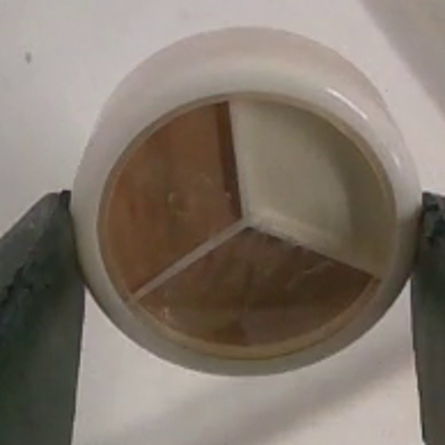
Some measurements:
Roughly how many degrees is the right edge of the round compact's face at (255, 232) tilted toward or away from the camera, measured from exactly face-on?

Toward by 2°.

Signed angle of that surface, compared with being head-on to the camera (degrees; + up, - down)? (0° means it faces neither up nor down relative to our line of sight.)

-14

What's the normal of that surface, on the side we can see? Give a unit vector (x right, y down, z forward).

x=-0.08, y=0.22, z=-0.97

